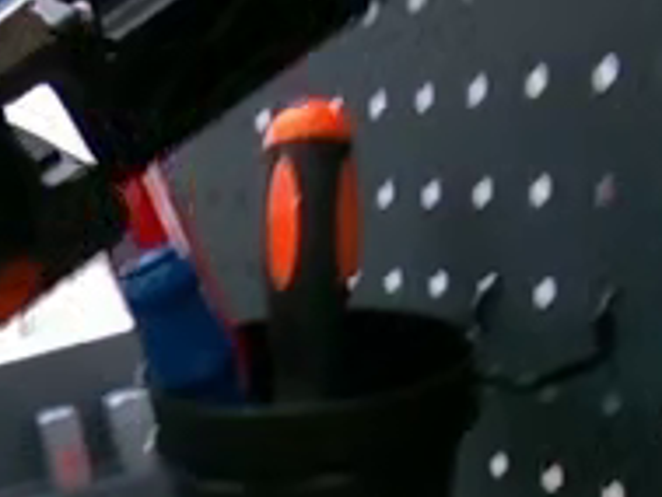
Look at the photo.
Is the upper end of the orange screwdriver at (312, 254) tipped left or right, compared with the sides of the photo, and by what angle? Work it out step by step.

Ends: upper (318, 99); lower (306, 399)
Result: right by 2 degrees

